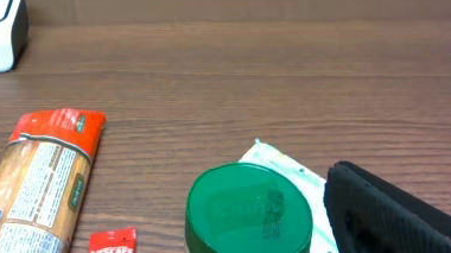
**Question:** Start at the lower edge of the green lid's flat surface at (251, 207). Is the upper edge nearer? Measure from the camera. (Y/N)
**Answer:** N

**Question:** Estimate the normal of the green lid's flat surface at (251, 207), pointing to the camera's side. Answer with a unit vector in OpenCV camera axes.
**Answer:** x=0.06, y=-0.82, z=-0.57

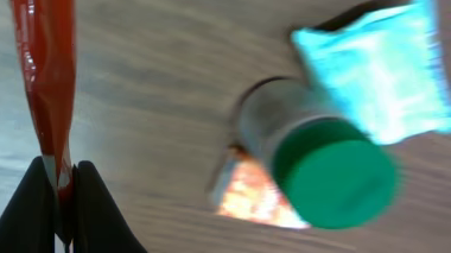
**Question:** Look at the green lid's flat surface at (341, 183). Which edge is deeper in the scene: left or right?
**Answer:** Right.

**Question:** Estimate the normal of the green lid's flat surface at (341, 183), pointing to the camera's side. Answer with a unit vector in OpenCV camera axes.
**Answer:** x=0.31, y=0.48, z=-0.82

